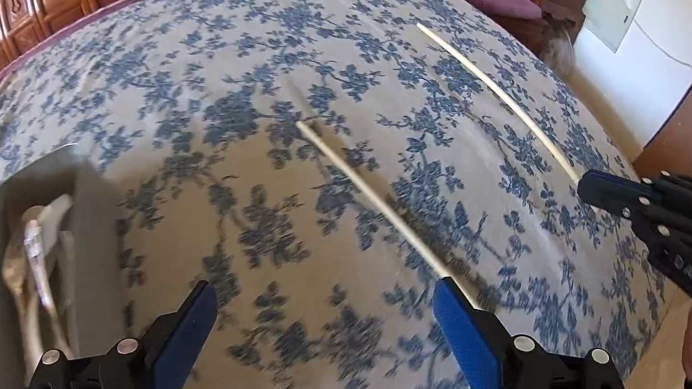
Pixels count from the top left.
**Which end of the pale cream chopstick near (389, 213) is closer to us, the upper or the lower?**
The lower end

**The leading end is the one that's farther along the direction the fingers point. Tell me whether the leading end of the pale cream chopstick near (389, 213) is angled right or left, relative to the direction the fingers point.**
Left

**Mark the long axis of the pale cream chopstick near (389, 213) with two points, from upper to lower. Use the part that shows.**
(297, 121) and (478, 308)

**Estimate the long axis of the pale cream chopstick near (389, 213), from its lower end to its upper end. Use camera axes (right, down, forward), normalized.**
[-0.65, -0.68, 0.35]

